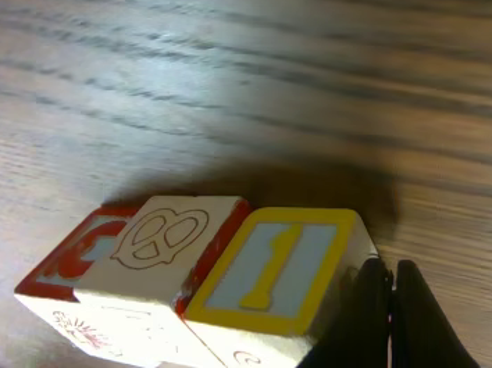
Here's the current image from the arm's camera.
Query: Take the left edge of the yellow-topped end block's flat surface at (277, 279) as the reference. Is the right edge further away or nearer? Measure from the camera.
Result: nearer
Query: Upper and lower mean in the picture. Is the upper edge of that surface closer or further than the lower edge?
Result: further
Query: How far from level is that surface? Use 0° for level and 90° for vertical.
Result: 87 degrees
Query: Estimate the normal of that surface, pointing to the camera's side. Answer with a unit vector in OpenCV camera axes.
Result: (-0.46, -0.69, -0.56)
